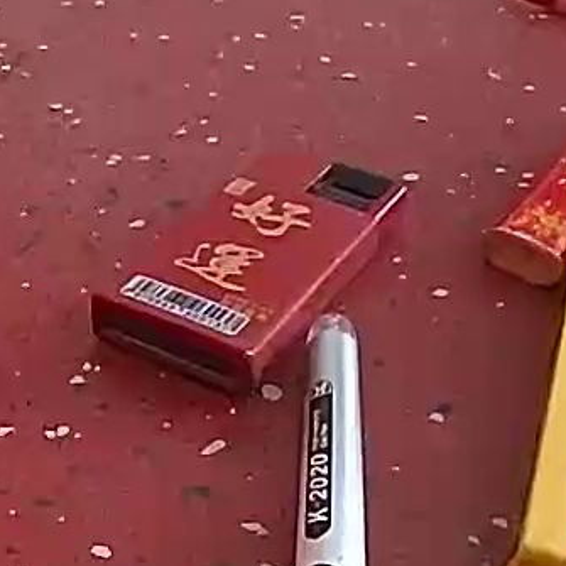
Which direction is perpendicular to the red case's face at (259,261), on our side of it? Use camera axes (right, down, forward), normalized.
[0.08, -0.80, -0.60]

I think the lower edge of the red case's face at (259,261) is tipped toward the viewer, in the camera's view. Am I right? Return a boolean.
True

